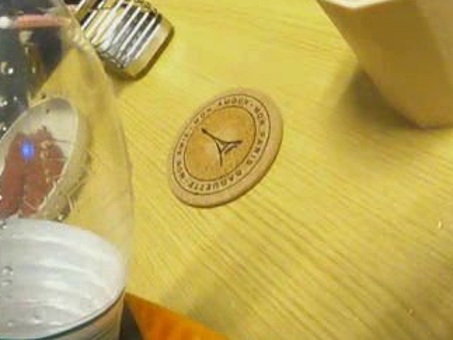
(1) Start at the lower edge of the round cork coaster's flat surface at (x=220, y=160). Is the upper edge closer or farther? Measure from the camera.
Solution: Farther.
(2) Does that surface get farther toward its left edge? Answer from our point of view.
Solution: Yes.
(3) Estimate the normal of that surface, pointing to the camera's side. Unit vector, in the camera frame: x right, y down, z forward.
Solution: (-0.50, -0.44, -0.75)
